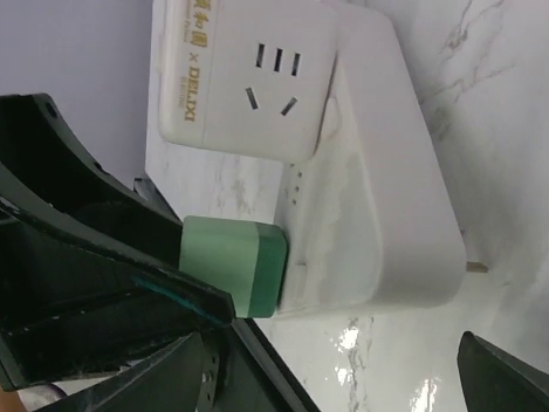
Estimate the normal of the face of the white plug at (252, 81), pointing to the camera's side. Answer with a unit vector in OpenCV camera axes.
[0.20, 0.27, -0.94]

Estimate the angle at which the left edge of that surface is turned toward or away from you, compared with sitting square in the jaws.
toward by 18 deg

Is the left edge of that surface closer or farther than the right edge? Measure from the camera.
closer

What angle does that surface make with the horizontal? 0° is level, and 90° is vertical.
77 deg

